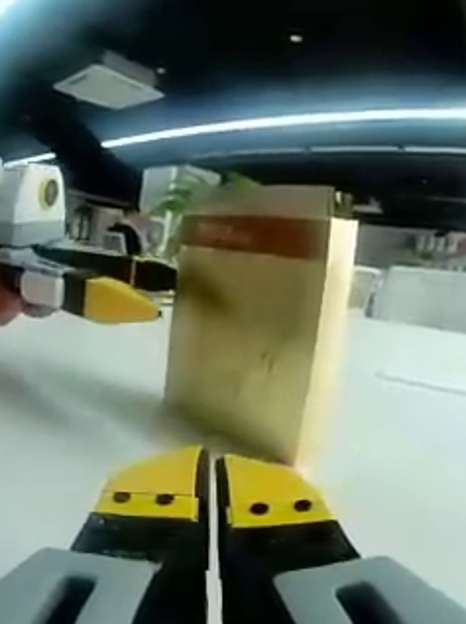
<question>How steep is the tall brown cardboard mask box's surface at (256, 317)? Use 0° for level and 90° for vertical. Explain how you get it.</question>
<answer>Normal (right, down, forward): x=-0.61, y=0.03, z=-0.79
Up: x=0.12, y=-0.98, z=-0.13
Result: 90°</answer>
